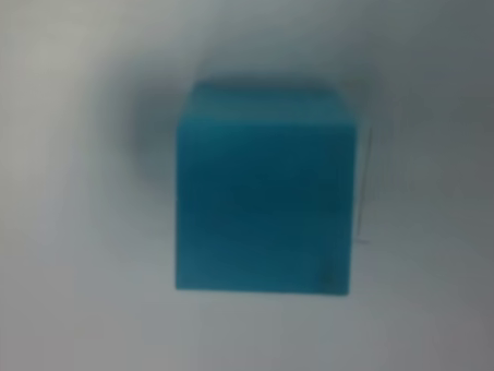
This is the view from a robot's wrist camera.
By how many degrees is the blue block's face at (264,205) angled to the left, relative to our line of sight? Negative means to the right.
-3
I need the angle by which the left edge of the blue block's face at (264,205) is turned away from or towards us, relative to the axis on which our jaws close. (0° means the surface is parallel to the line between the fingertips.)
3° away from us
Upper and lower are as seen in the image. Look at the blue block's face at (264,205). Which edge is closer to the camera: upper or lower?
the upper edge
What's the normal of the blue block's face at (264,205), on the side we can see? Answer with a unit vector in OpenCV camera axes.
x=0.02, y=0.31, z=-0.95
